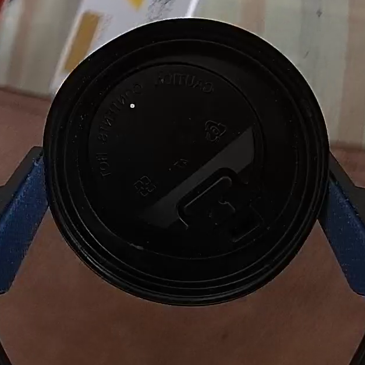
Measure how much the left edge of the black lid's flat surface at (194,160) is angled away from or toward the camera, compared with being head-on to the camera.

Away from the camera by 4 degrees

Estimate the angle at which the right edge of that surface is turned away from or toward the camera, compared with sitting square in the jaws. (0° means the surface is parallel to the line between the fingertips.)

Toward the camera by 6 degrees

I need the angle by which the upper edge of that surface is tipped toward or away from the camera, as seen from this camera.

Toward the camera by 6 degrees

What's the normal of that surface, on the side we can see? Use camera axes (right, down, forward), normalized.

[-0.10, 0.17, -0.98]

